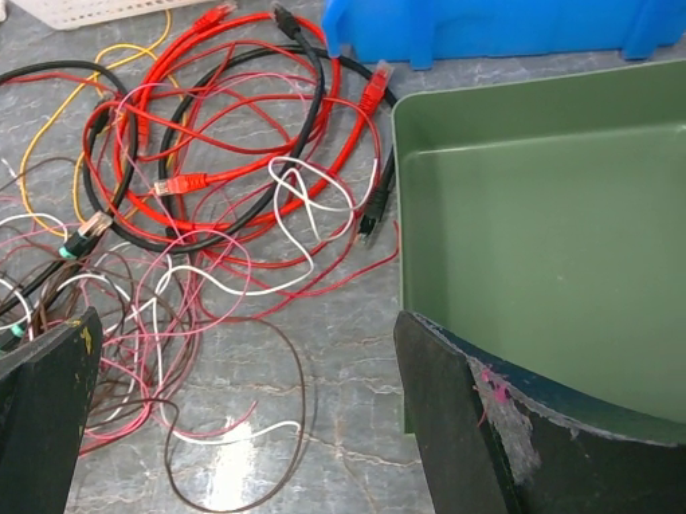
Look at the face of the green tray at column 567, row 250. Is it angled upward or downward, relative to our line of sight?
up
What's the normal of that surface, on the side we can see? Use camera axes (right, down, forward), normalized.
x=-0.14, y=-0.37, z=-0.92
